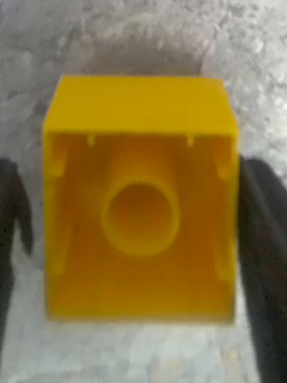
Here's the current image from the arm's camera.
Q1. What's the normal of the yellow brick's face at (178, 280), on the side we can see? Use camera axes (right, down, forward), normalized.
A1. [-0.05, 0.43, -0.90]

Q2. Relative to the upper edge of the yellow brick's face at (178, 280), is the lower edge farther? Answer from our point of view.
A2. Yes

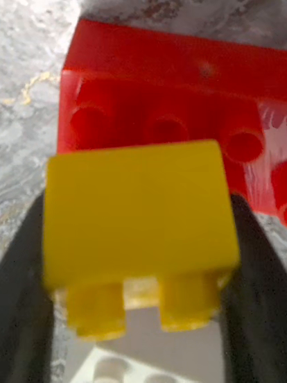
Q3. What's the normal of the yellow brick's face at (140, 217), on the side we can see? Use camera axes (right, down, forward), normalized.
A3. [0.11, -0.25, -0.96]

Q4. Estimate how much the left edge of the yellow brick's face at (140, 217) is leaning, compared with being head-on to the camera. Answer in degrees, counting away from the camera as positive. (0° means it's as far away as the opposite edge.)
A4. -6

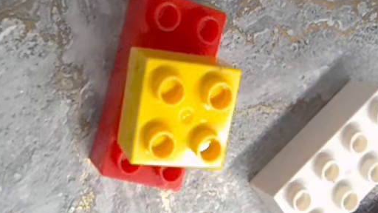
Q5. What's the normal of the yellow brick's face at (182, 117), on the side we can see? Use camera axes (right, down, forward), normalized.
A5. [0.31, 0.18, -0.93]

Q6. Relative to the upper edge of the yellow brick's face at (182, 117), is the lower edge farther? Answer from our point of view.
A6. Yes

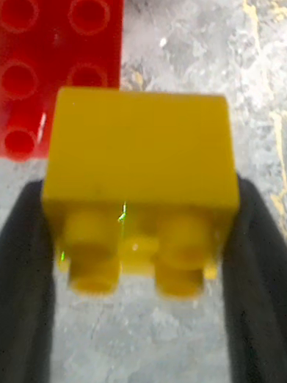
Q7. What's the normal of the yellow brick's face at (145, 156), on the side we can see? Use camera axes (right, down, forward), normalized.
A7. [0.03, -0.41, -0.91]

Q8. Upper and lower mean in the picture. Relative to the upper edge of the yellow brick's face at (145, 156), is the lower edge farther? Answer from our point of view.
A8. No

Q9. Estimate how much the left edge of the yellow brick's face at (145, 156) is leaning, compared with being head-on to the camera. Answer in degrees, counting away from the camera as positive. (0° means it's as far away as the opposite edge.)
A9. -2

